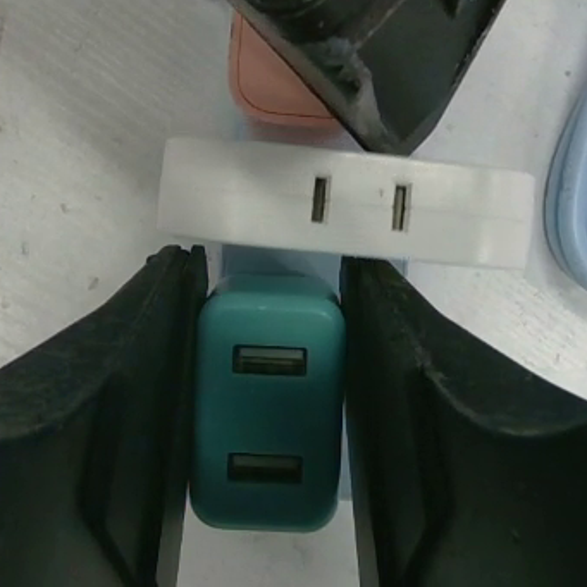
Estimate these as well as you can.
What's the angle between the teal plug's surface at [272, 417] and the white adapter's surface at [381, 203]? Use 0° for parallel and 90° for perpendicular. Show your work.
Normal (right, down, forward): [0.02, 0.29, -0.96]
Other normal: [0.05, 0.26, -0.97]
Result: 3 degrees
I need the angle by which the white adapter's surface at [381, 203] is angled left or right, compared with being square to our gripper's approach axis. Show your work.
Normal (right, down, forward): [0.05, 0.26, -0.97]
Fingers: [-0.01, -0.86, 0.51]
Result: 3 degrees right
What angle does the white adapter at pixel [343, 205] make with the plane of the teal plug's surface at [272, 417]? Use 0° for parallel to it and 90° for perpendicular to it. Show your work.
Ends: right [533, 230]; left [160, 180]
Axis, left to right (right, down, forward): [0.99, 0.13, 0.06]
Other normal: [0.02, 0.29, -0.96]
Result: 0 degrees
